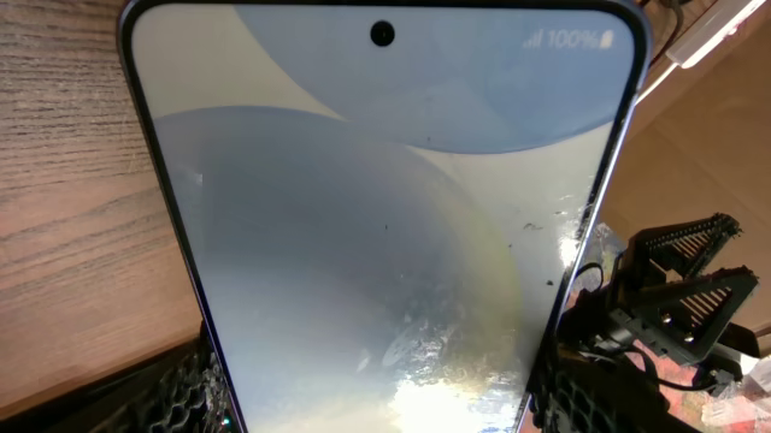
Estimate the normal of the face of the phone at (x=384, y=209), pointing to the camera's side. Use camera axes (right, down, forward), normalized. x=0.00, y=0.50, z=-0.86
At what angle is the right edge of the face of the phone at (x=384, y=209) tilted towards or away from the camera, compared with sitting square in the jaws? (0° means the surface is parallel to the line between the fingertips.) 0°
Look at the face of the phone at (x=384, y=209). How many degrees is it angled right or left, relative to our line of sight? 0°
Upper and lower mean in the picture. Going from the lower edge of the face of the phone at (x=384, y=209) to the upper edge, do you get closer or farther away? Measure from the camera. Closer
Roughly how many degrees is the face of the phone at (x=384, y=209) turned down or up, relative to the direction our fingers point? Down by 4°
